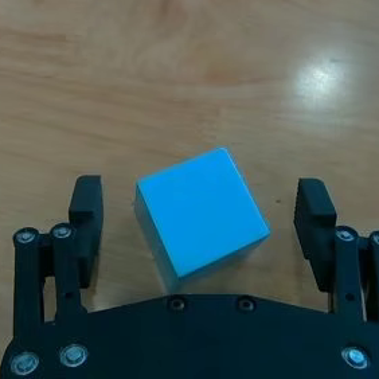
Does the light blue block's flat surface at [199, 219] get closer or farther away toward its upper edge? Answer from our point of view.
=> Farther away.
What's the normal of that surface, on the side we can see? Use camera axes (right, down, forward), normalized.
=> x=0.11, y=-0.31, z=-0.94
